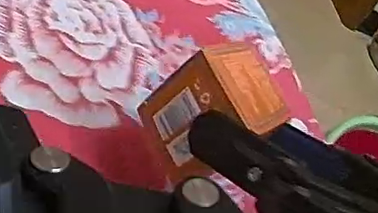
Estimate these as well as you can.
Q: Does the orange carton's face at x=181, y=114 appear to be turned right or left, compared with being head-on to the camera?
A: Left.
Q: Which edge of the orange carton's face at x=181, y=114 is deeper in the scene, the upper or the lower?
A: Lower.
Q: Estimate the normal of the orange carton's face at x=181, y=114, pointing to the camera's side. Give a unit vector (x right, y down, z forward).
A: [-0.58, 0.12, -0.81]
